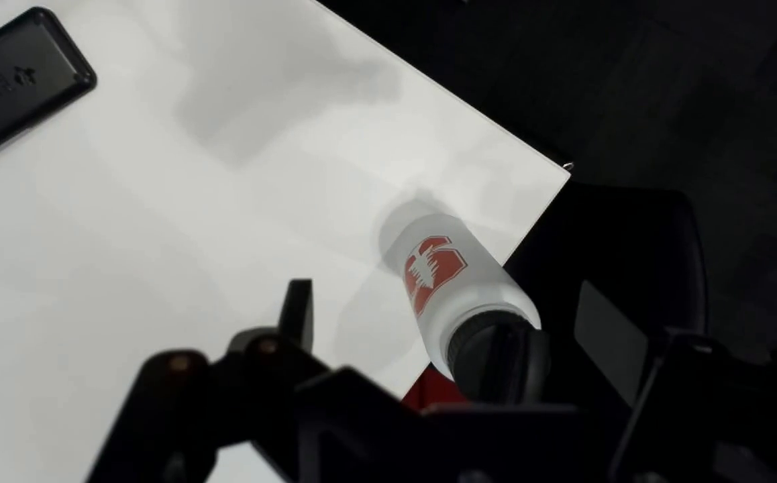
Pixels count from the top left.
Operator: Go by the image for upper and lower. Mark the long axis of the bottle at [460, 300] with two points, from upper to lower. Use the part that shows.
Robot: [405, 203] and [521, 407]
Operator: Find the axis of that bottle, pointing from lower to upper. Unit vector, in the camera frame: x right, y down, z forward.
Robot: [-0.15, -0.39, 0.91]
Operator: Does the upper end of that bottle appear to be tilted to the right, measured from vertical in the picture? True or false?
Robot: False
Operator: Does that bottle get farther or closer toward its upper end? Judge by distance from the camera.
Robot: Farther
